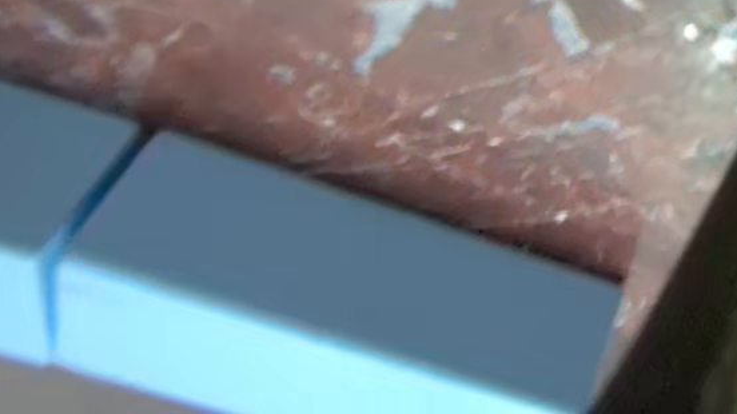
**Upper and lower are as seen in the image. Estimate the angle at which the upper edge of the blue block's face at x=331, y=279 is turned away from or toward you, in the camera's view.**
7 degrees away

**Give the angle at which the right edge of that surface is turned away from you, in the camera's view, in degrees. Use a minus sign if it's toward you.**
-3

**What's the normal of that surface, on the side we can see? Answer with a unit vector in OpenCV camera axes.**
x=-0.04, y=-0.16, z=-0.99

